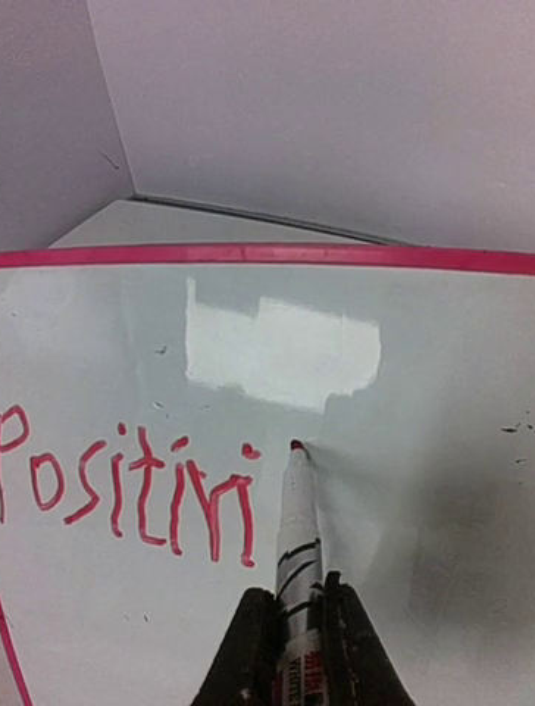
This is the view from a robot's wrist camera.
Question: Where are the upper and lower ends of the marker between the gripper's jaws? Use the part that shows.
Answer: (297, 440) and (301, 705)

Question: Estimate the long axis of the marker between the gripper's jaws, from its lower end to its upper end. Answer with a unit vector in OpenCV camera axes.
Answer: x=0.05, y=-0.30, z=0.95

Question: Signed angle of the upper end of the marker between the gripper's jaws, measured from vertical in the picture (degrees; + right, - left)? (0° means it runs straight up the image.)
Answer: -1

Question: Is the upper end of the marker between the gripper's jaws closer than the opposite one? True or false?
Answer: False

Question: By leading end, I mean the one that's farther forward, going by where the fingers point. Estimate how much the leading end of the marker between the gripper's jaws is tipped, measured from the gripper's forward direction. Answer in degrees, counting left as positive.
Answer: 0

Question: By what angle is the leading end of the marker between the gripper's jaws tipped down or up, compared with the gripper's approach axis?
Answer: 9 degrees down

